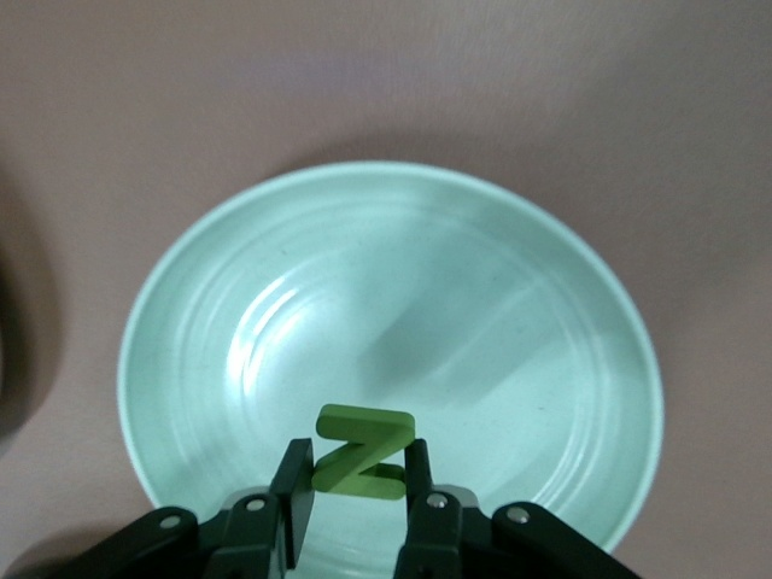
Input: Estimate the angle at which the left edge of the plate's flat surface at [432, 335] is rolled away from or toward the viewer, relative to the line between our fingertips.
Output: 6 degrees away from the viewer.
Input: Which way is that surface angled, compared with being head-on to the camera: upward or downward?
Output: Downward.
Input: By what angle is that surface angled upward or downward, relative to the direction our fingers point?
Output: 13 degrees downward.
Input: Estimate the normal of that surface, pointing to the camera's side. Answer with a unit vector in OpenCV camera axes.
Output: [-0.10, 0.33, -0.94]
